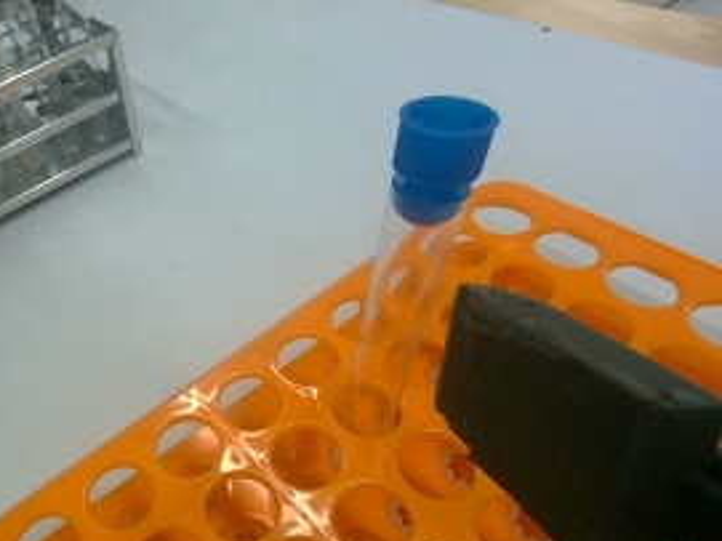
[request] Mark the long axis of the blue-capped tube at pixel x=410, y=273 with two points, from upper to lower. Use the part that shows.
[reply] x=454, y=97 and x=369, y=434
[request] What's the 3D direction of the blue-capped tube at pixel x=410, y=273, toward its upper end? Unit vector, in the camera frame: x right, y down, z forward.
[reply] [0.10, -0.71, -0.69]
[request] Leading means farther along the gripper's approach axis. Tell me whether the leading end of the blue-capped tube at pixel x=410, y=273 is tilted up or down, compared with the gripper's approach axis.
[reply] down
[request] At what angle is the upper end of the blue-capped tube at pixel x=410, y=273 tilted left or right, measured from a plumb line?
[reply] right by 1 degree
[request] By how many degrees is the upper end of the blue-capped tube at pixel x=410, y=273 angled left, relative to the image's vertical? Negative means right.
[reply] -14
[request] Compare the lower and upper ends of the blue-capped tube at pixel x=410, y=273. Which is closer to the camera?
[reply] the upper end
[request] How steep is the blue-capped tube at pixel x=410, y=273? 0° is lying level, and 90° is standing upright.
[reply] 89 degrees
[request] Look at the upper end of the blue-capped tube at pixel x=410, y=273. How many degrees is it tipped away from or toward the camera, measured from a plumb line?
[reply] away from the camera by 1 degree
